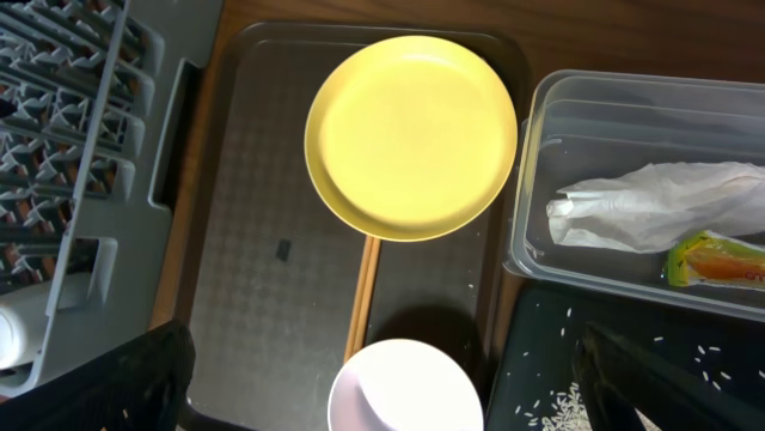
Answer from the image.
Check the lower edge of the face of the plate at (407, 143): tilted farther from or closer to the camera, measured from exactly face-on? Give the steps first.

Normal (right, down, forward): x=-0.18, y=-0.08, z=-0.98
Result: closer to the camera

